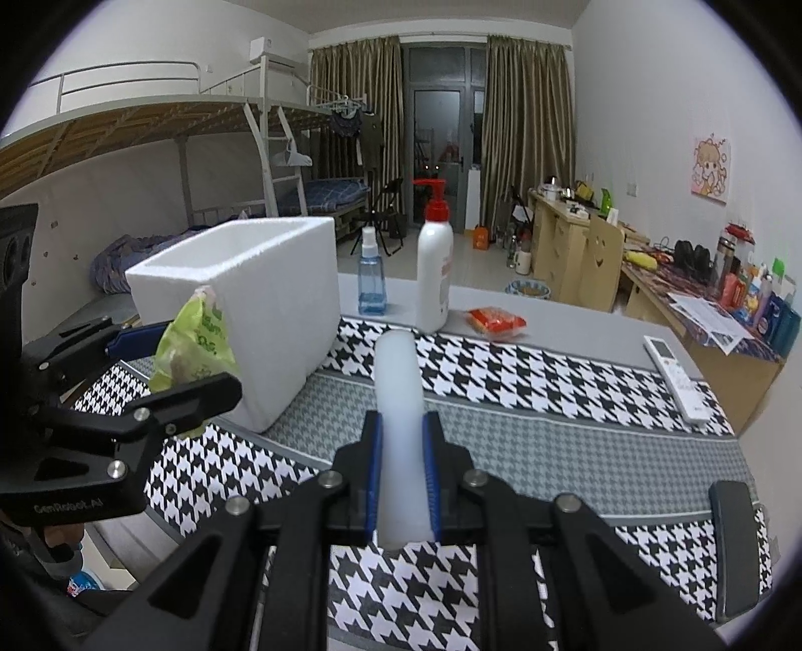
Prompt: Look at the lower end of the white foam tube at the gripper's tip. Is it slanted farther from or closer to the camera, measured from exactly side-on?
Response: closer to the camera

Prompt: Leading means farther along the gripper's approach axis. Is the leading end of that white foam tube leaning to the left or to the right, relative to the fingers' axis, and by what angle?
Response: 4 degrees to the left

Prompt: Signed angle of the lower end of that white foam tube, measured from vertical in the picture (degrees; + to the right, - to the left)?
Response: 3

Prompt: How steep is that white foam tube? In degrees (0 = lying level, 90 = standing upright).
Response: 11 degrees

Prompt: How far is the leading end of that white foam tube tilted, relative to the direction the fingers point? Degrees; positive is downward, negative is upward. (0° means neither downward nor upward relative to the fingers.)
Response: -30

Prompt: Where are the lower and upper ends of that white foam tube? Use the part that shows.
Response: 406,548 and 394,330

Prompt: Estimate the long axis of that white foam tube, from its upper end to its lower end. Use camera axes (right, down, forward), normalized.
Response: x=0.05, y=0.67, z=-0.74

